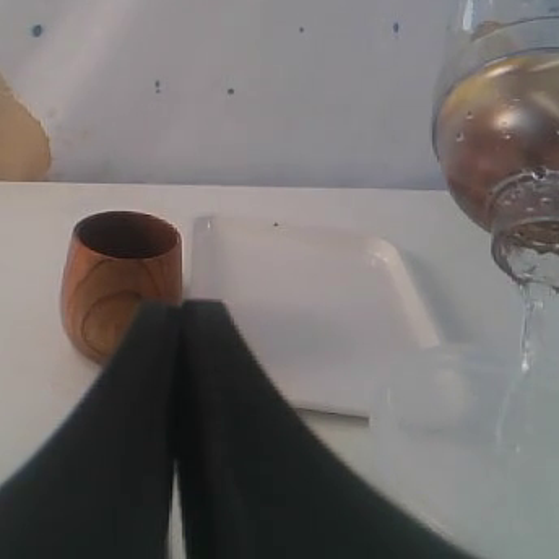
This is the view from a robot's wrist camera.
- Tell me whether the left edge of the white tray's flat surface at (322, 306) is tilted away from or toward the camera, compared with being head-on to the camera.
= toward
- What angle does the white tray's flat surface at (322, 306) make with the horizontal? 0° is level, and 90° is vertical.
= 0°
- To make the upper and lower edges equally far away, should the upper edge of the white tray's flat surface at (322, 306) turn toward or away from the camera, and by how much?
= turn it toward the camera by 61°
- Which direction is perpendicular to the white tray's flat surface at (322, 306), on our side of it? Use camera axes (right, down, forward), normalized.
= [0.15, -0.87, -0.46]
